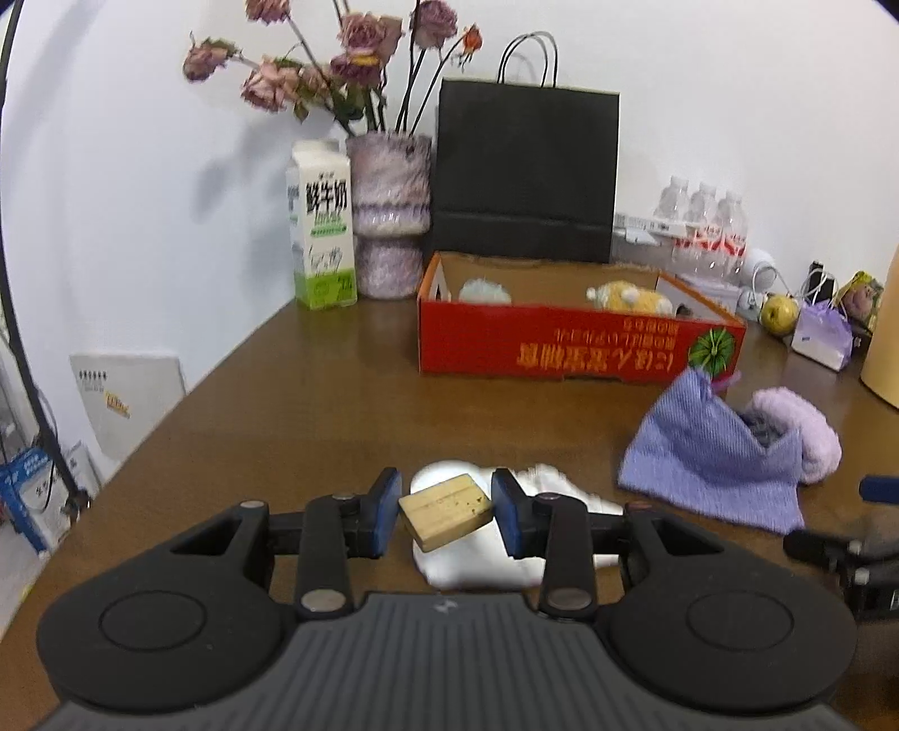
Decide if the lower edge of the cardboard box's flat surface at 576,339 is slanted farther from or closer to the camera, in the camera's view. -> farther
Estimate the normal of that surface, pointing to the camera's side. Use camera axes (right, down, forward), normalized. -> (-0.04, 0.46, -0.89)
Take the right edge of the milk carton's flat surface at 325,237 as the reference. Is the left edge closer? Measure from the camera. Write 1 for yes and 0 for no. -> 1
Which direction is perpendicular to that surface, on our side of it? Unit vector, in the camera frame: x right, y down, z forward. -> (0.59, 0.34, -0.73)
